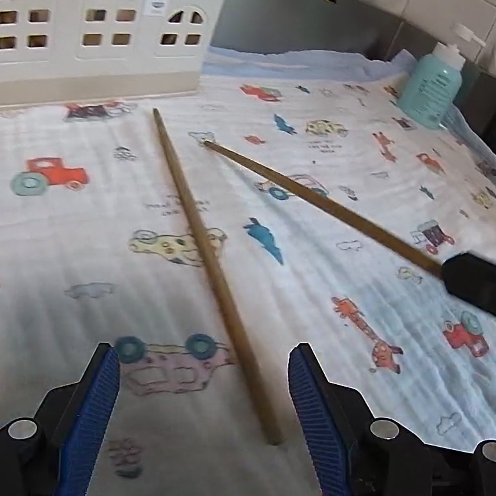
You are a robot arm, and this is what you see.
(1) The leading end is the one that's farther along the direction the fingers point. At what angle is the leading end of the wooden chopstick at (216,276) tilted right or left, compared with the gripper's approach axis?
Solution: 20° left.
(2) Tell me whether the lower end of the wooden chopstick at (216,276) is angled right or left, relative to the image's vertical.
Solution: Right.
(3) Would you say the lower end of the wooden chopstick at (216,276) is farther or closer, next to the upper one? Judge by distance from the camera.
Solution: Closer.
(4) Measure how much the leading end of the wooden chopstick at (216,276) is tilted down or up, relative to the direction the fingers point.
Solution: 38° up.
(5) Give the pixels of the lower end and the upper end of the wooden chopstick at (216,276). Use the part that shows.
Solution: (277,444) and (153,108)
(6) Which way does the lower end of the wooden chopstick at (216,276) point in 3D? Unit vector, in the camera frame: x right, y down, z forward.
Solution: [0.34, 0.76, -0.55]
